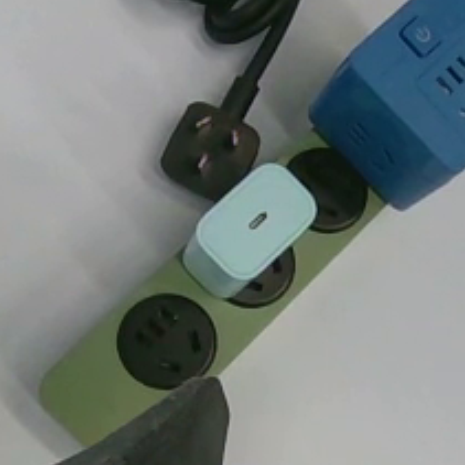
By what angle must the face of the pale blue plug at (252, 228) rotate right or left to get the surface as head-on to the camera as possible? Turn it left by 9 degrees
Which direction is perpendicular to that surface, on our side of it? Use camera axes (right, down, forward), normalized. (0.14, -0.22, -0.97)
